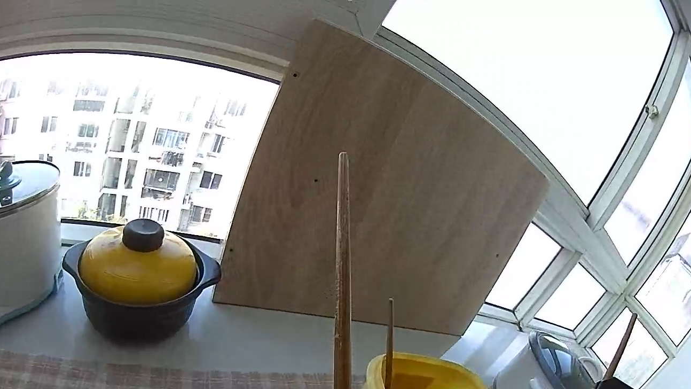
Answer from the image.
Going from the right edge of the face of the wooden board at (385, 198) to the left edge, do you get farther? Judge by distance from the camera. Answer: no
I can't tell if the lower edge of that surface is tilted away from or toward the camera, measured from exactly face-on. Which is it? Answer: away
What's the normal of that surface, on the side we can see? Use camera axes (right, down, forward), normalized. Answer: (0.37, 0.27, -0.89)
